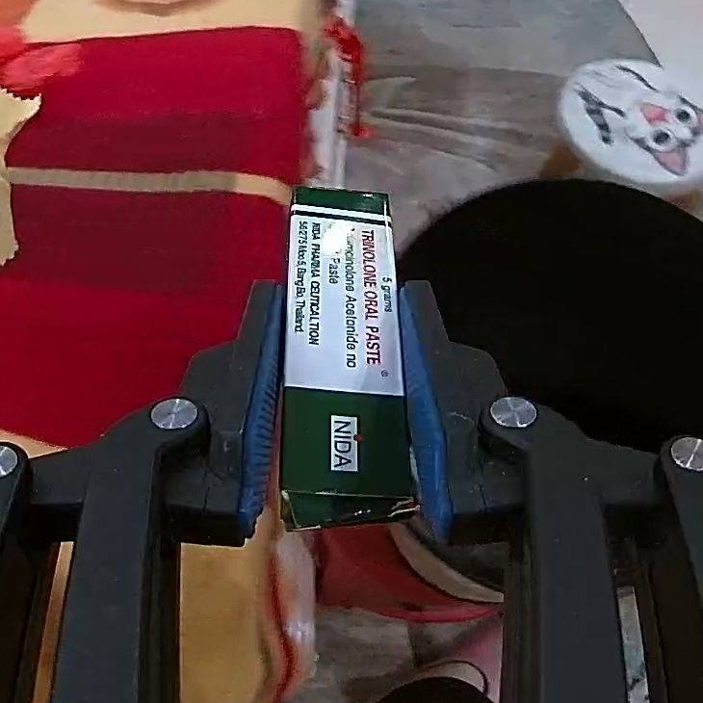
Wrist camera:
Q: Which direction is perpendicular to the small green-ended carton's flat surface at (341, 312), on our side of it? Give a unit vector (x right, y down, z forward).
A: [0.13, -0.50, -0.86]
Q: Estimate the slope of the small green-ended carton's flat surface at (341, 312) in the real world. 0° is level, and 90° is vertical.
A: 10 deg
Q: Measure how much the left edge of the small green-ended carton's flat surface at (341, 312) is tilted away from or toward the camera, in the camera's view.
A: 8 deg toward the camera
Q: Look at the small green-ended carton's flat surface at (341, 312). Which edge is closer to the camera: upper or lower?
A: the lower edge
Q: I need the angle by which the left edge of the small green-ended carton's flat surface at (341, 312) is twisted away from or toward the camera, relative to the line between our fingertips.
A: 5 deg toward the camera
